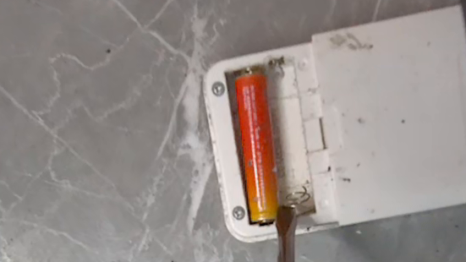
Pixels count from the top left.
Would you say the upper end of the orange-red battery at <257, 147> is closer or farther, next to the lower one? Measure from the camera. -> Farther.
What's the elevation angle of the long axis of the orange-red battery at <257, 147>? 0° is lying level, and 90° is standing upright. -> 3°.
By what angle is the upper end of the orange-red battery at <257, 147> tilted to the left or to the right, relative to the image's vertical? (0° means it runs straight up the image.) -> To the left by 7°.
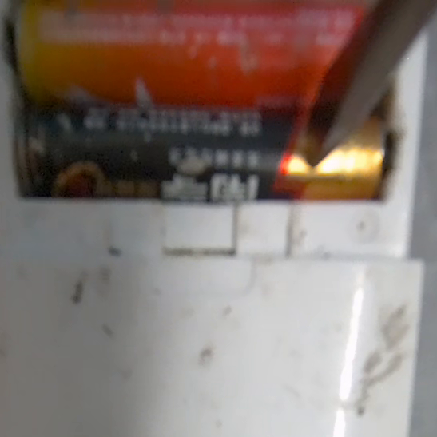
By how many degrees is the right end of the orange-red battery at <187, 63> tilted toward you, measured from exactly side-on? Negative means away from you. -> 3
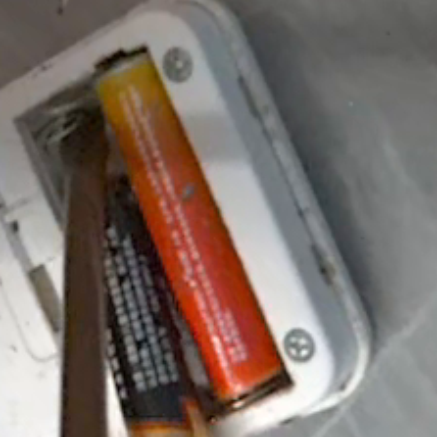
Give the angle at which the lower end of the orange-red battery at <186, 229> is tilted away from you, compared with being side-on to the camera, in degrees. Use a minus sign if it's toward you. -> -5
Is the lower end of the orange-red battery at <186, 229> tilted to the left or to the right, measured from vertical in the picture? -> To the right.
